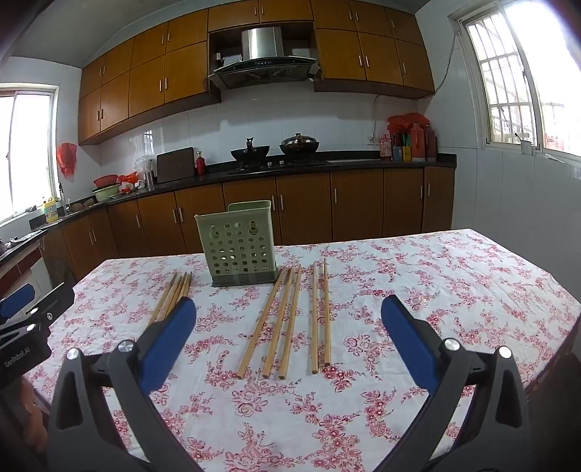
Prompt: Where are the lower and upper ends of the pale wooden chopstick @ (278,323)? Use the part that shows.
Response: (265,378) and (292,267)

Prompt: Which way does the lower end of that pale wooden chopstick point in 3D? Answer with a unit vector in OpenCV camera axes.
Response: x=-0.12, y=0.36, z=-0.92

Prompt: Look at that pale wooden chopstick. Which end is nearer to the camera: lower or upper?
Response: lower

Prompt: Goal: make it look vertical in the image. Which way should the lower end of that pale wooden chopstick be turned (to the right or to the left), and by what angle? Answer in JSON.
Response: {"turn": "right", "degrees": 13}

